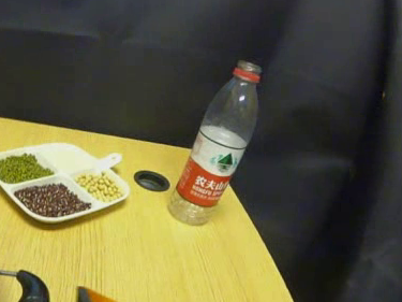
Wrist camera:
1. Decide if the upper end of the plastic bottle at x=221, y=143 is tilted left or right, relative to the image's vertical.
right
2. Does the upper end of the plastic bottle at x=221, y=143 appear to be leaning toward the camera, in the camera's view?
yep
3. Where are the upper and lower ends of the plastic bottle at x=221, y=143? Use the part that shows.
x=249, y=62 and x=183, y=222
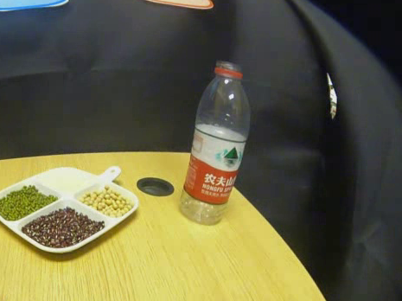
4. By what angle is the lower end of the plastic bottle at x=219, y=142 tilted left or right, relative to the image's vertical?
left by 11°
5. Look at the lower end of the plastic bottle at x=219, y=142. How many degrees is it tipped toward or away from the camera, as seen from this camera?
away from the camera by 8°
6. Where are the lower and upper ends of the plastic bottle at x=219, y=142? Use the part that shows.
x=197, y=222 and x=228, y=62
